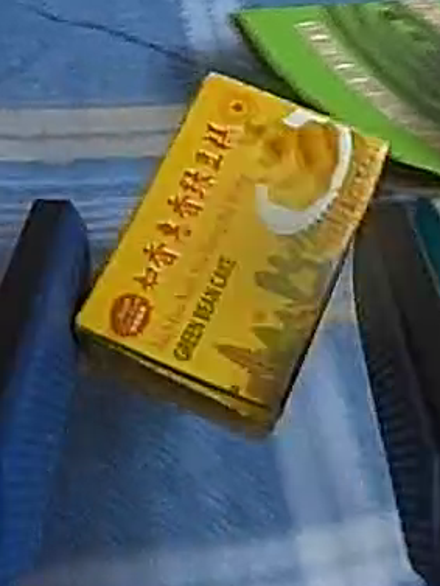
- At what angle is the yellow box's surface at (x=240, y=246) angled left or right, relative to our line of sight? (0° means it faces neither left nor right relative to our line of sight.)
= right by 2 deg
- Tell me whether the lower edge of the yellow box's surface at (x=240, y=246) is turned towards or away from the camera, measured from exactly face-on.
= towards the camera
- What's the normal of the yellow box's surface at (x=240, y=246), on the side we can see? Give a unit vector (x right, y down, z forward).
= [0.01, -0.35, -0.94]
